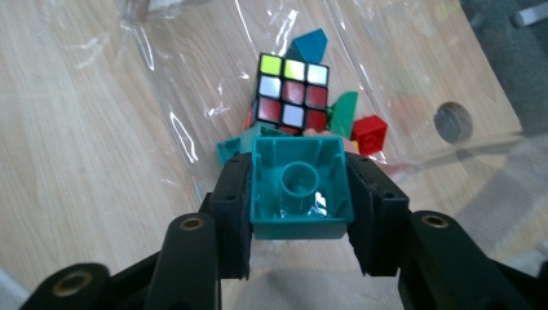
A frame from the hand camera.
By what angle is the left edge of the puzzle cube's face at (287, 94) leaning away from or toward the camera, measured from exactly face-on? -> 14° toward the camera.
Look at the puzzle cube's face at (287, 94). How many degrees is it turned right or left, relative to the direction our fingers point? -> 11° right.
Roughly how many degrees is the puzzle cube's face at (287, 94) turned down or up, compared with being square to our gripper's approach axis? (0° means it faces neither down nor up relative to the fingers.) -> 27° up.
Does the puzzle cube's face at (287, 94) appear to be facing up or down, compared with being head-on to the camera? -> Up.
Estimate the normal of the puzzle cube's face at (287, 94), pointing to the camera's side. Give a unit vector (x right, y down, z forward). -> (0.19, -0.16, -0.97)
